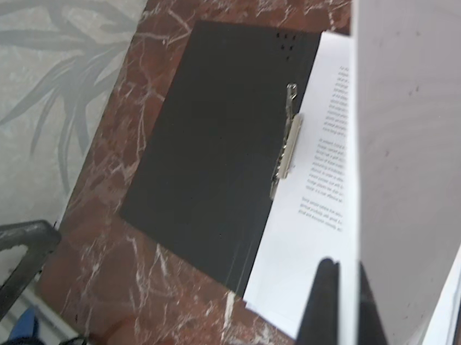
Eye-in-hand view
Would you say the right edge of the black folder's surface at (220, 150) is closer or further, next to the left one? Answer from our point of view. closer
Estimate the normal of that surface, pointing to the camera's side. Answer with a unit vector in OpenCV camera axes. (-0.67, -0.15, -0.73)
